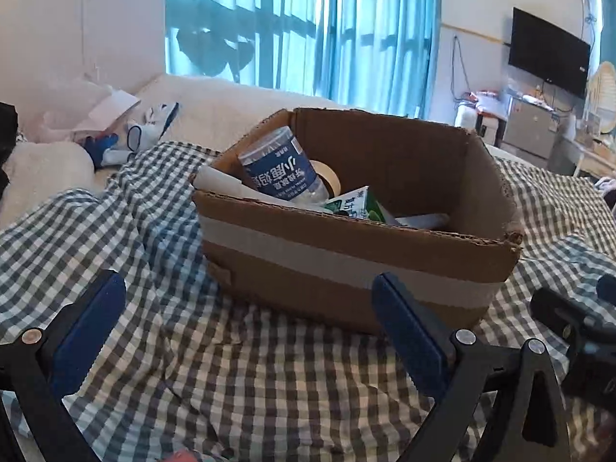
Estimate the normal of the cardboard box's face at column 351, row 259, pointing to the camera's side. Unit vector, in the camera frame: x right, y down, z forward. [-0.27, 0.60, -0.75]
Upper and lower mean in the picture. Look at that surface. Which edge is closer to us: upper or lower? Upper.
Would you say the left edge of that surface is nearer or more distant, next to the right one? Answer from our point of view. More distant.
